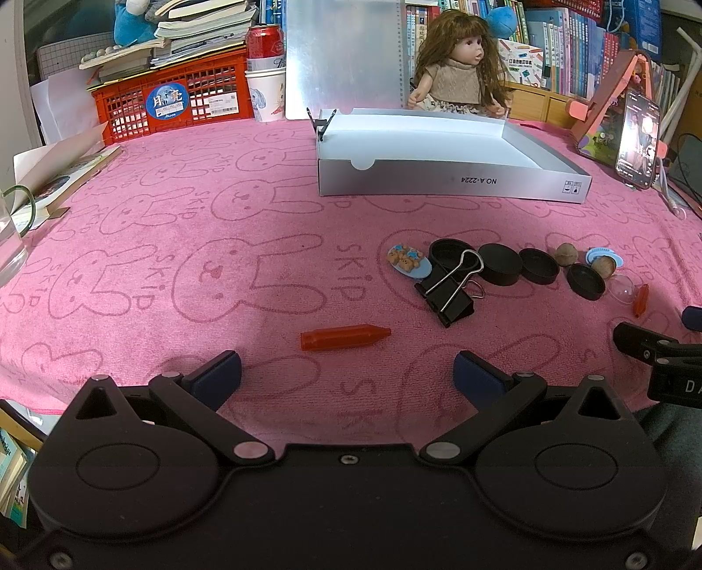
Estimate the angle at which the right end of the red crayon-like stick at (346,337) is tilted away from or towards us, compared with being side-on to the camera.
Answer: Away from us by 7°
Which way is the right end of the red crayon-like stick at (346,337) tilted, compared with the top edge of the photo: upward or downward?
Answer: Upward
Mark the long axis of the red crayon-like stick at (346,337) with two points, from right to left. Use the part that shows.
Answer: (391,330) and (300,343)
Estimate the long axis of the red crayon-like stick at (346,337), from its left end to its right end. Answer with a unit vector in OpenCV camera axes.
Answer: (0.98, -0.12, 0.15)
